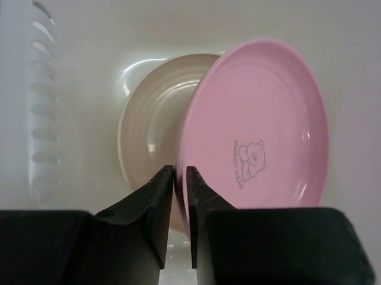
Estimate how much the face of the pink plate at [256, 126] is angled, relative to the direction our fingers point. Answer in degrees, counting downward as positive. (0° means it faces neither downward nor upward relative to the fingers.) -23
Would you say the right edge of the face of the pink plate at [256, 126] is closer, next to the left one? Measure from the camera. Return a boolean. False
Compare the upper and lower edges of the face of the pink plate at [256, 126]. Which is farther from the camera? Lower.
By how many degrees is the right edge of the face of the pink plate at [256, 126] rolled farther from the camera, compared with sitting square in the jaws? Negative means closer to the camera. 26
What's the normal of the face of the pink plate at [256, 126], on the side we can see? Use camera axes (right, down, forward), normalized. (0.43, 0.41, -0.80)
